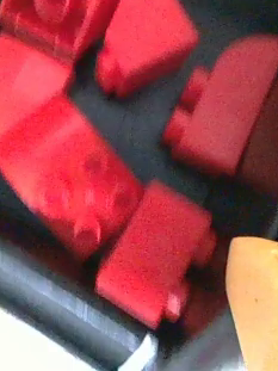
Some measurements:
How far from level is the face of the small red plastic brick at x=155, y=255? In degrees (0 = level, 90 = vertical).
6°.
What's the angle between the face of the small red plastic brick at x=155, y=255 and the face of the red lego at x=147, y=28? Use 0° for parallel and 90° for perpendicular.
11°.
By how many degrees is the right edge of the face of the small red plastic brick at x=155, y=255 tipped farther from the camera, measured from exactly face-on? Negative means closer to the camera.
3
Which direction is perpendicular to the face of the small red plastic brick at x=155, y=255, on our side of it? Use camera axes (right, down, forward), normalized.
x=0.02, y=-0.13, z=-0.99
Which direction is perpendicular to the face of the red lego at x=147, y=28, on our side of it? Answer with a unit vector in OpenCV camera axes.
x=0.10, y=0.04, z=-0.99
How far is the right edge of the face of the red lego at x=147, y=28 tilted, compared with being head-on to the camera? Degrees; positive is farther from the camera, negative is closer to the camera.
7
